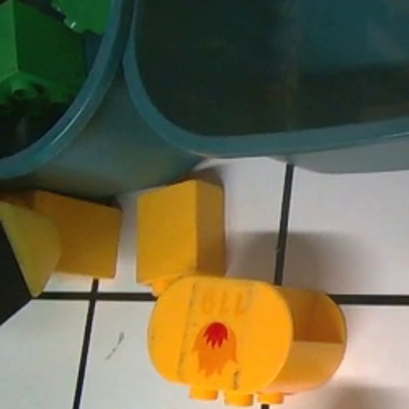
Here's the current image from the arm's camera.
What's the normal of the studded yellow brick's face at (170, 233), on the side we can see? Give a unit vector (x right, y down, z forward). (-0.70, -0.22, -0.68)
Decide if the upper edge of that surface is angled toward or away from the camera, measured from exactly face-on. Away.
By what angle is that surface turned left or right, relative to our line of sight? 48° left.
